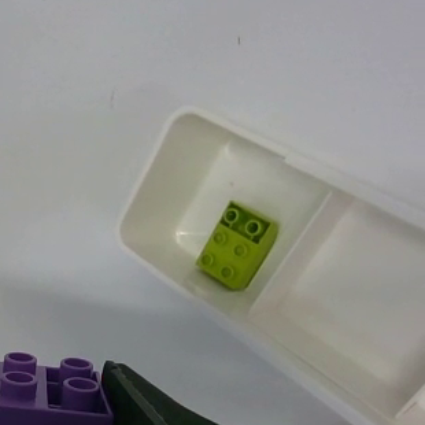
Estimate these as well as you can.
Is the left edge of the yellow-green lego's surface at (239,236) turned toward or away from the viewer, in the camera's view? Away from the viewer.
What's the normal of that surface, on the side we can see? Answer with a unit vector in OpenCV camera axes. x=-0.43, y=-0.09, z=-0.90
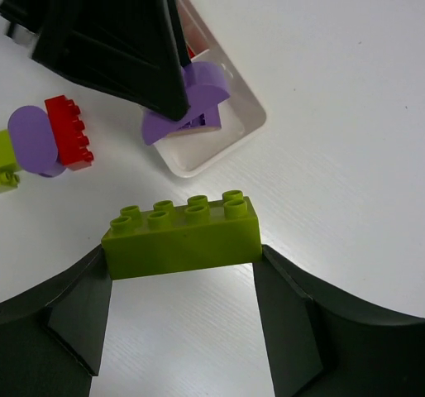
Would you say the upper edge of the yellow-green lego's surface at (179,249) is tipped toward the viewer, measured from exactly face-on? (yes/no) Yes.
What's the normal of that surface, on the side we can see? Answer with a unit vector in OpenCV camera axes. x=0.04, y=0.27, z=-0.96
